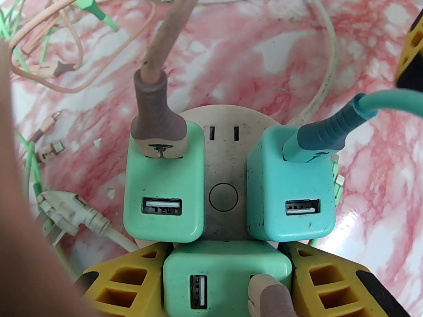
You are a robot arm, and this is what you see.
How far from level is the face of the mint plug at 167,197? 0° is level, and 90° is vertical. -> 0°
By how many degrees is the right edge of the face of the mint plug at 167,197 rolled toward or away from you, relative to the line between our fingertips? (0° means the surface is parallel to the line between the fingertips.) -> away by 1°
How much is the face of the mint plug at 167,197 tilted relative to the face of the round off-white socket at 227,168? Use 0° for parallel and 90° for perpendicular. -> 4°
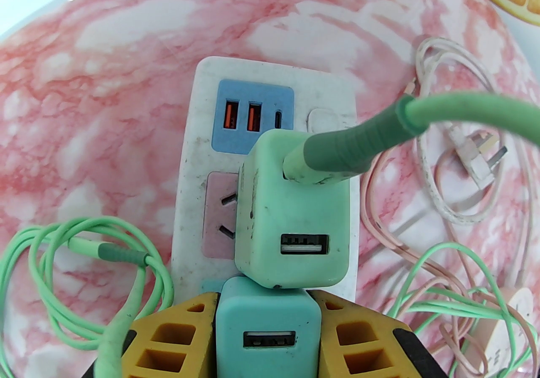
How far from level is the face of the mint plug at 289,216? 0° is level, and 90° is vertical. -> 1°
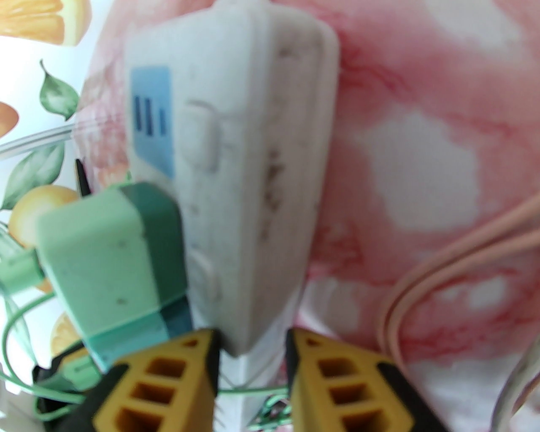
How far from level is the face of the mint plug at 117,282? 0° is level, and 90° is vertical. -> 87°
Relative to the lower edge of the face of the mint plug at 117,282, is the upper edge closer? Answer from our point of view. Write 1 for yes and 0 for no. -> 1
